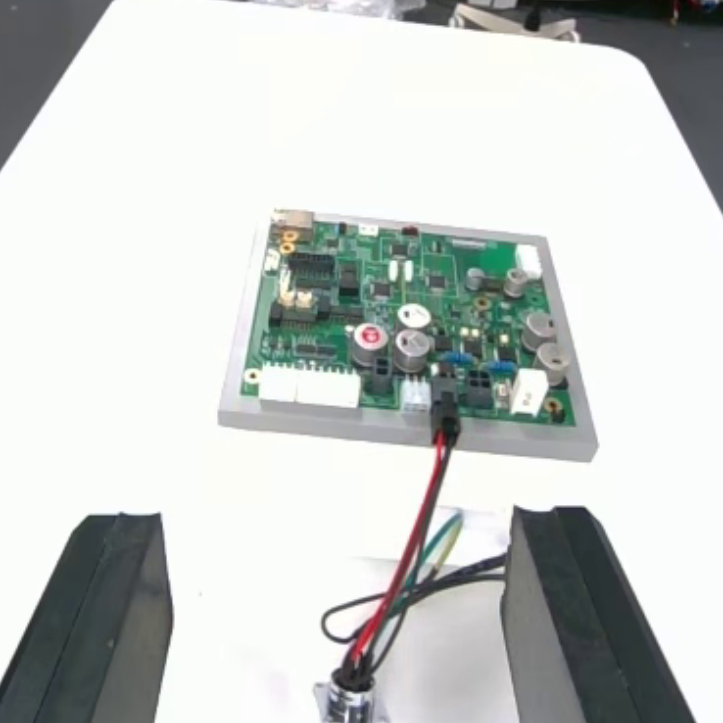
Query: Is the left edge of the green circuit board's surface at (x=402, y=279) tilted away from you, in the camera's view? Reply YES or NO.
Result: NO
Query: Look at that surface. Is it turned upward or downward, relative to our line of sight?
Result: up
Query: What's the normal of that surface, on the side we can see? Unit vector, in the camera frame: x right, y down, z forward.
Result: (0.12, -0.64, -0.76)
